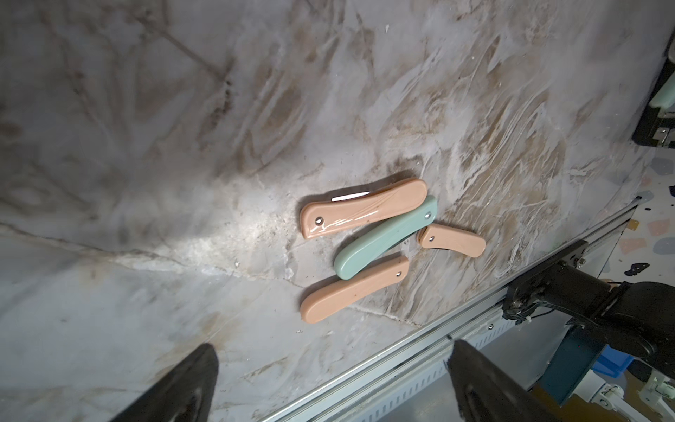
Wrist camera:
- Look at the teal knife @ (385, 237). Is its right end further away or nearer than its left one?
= Further away
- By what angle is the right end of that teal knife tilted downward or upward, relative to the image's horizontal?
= Up by 32 degrees
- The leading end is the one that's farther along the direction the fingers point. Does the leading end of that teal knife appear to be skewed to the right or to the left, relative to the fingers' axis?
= Right
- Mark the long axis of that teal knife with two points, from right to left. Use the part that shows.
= (439, 203) and (334, 269)
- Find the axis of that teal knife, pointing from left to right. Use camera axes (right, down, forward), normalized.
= [0.85, -0.45, 0.25]
